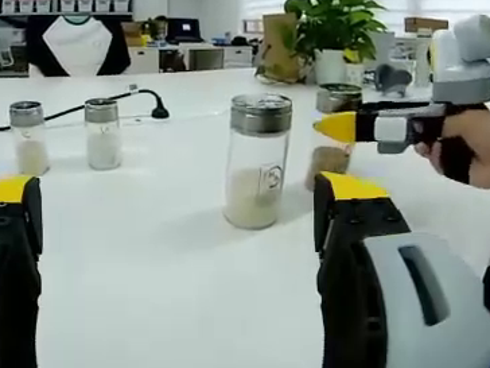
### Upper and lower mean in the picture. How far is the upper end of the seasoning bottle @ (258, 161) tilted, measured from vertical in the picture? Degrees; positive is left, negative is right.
-6

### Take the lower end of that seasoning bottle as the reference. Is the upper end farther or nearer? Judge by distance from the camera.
nearer

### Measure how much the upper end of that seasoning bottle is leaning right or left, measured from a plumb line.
1 deg left

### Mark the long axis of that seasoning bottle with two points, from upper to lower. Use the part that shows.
(263, 94) and (249, 228)

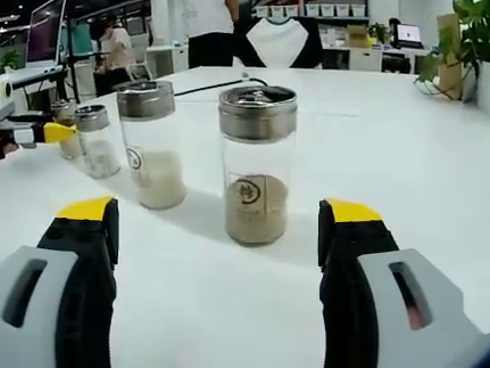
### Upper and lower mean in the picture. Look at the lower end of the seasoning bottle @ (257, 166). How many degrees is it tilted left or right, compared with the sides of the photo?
2 deg left

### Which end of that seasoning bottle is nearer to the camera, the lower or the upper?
the upper end

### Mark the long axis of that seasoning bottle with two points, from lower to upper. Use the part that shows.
(253, 244) and (258, 86)

